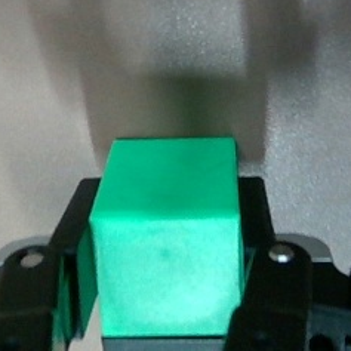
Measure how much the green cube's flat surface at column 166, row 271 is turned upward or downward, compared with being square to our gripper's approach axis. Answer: down by 9 degrees
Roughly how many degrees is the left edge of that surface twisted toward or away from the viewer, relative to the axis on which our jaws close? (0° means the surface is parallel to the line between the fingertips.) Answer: away by 1 degree
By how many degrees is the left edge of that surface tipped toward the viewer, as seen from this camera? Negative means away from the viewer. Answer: -5
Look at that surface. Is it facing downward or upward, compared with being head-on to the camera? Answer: down
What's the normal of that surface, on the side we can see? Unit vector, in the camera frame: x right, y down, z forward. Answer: x=-0.05, y=0.54, z=-0.84
